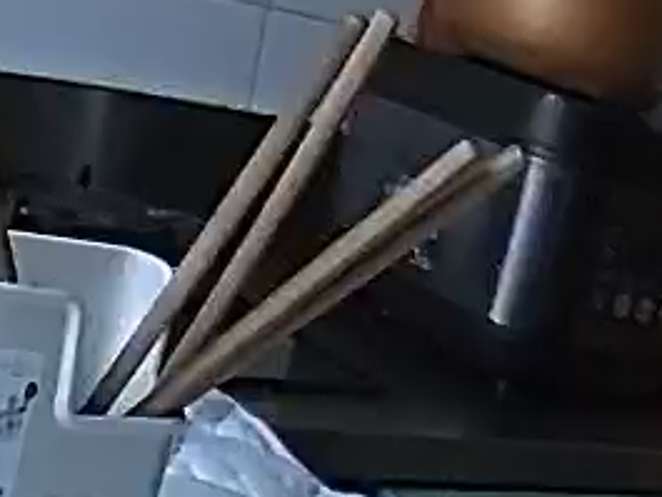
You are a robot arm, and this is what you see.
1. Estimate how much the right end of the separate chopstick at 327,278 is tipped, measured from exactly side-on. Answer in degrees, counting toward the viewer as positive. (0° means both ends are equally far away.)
15
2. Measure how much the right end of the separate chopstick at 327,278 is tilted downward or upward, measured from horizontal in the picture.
Upward by 37°.
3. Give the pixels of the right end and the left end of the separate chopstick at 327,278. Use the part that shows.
509,140 and 141,414
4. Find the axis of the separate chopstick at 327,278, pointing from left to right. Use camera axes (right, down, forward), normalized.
[0.78, -0.58, -0.24]
